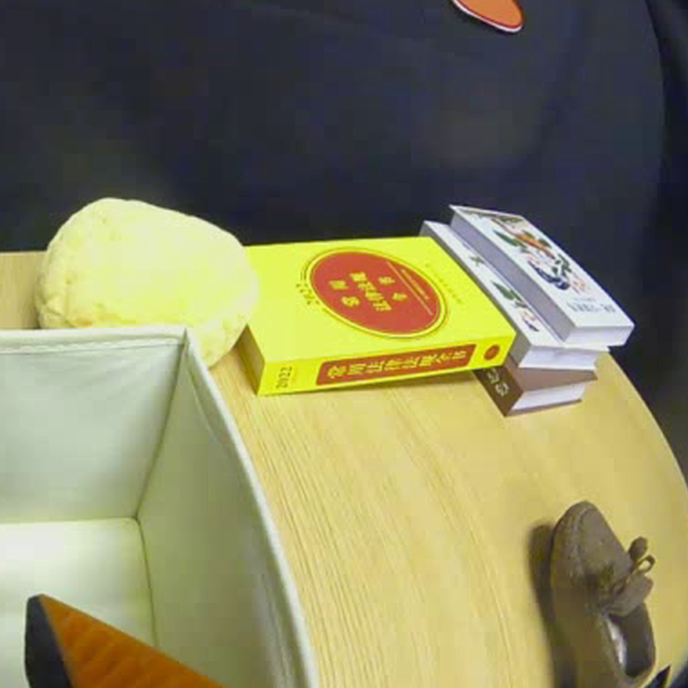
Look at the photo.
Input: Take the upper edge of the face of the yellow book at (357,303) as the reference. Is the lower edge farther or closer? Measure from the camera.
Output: closer
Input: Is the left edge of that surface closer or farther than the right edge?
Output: closer
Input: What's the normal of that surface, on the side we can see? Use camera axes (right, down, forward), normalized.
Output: [0.24, -0.74, -0.63]
